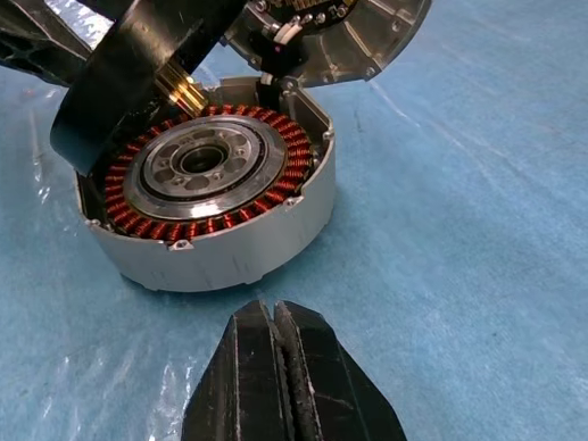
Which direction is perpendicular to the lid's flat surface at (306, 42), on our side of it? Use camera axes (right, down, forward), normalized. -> x=-0.43, y=0.66, z=-0.62
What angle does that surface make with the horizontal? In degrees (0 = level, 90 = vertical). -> 88°
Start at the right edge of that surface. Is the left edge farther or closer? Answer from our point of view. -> Farther
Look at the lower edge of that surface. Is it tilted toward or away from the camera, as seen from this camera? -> Away from the camera
